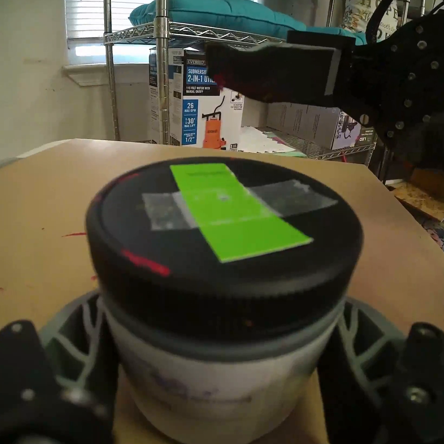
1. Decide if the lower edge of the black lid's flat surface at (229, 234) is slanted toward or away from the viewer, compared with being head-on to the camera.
toward the viewer
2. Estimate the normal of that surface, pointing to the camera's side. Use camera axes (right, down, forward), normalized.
(0.07, -0.82, -0.57)
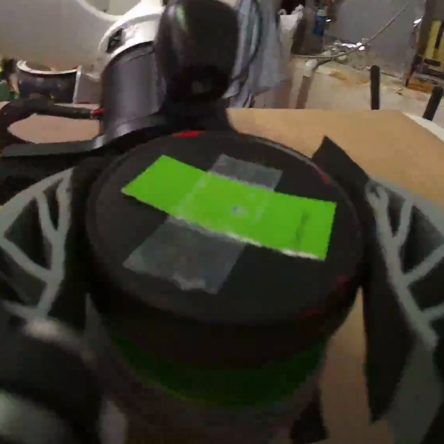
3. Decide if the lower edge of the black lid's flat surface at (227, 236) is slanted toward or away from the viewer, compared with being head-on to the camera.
toward the viewer
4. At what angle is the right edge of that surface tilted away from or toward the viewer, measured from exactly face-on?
6° away from the viewer
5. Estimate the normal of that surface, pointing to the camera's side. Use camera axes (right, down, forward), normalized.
(0.07, -0.70, -0.71)
